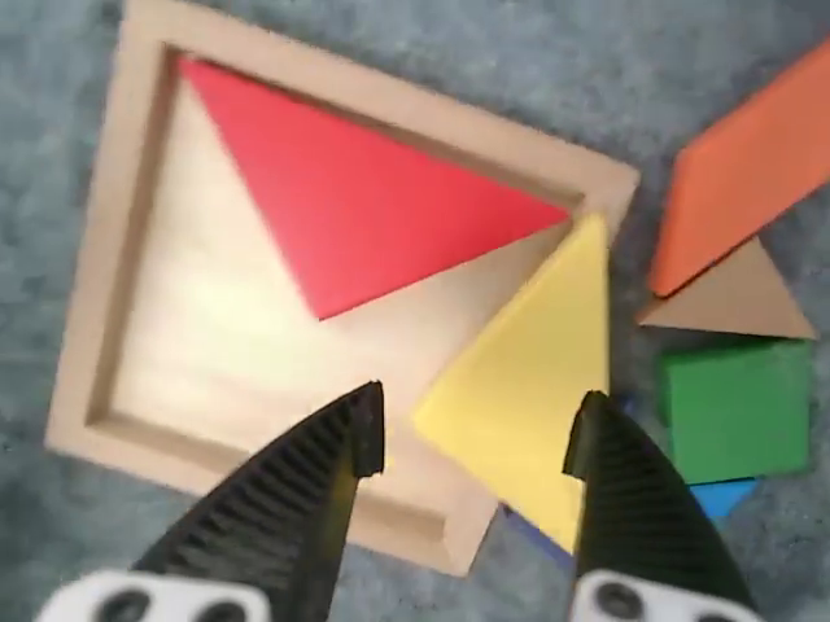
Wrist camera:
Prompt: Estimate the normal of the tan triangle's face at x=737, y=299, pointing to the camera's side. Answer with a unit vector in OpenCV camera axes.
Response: [0.04, 0.25, -0.97]

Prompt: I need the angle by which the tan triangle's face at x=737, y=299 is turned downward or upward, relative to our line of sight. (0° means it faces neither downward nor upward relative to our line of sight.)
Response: 16° down

